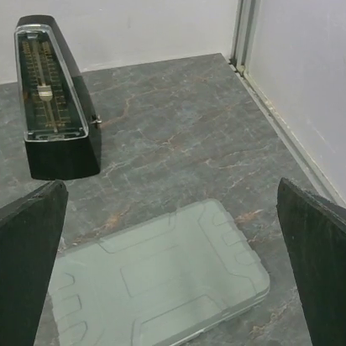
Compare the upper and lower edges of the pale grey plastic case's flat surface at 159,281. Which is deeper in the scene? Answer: Upper.
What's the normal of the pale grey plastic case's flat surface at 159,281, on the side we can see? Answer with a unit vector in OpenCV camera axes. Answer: x=0.00, y=-0.62, z=-0.78
